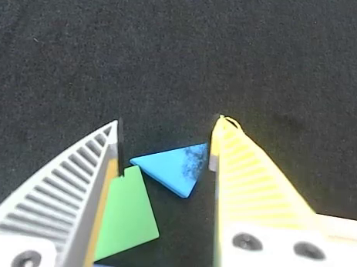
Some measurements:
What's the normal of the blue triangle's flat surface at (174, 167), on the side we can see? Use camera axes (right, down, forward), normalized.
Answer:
x=0.33, y=-0.24, z=-0.92
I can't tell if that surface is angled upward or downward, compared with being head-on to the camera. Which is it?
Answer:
upward
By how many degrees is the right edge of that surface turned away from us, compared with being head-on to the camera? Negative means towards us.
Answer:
19
